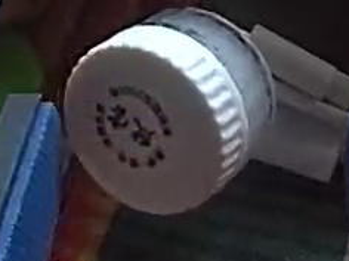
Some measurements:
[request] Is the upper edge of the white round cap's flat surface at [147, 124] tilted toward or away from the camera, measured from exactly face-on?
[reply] toward the camera
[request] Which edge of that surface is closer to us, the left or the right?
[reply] the right edge
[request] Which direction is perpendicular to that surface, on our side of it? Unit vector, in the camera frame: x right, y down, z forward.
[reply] [-0.48, 0.38, -0.79]
